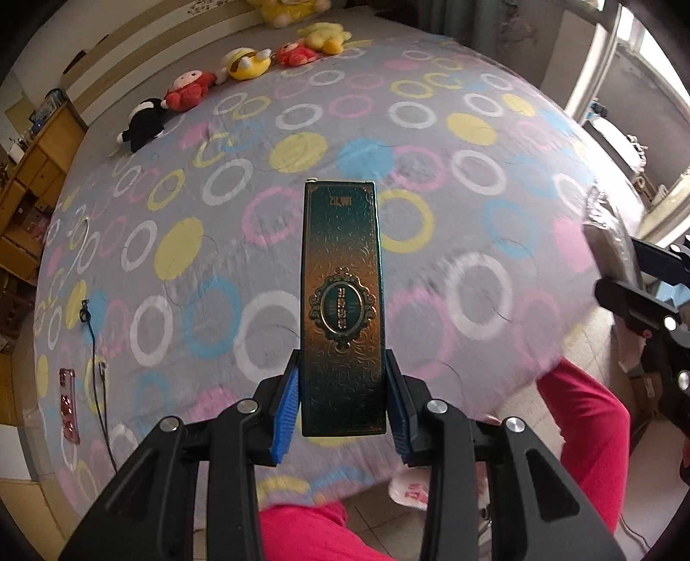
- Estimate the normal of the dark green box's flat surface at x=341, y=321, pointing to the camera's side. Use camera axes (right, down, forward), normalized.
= [0.03, -0.26, -0.96]
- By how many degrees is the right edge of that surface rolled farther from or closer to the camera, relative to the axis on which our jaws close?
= 0 deg
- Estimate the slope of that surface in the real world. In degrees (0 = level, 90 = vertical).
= 10 deg
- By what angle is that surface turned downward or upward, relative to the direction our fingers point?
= Up by 28 deg
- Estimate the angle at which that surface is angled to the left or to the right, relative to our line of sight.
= Right by 1 deg
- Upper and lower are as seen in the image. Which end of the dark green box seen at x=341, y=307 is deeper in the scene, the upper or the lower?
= Upper
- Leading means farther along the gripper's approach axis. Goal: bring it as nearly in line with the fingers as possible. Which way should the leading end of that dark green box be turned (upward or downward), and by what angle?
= Turn it down by 62 deg
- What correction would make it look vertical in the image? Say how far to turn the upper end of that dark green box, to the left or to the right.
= Turn it right by 2 deg
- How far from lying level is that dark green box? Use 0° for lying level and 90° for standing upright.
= 7 deg
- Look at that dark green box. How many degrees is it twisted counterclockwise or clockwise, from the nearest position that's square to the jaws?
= CCW by 2 deg
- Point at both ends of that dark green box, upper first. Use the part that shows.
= x=337, y=178 and x=345, y=436
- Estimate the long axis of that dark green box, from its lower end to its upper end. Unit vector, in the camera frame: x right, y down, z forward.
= [-0.03, -0.96, 0.26]
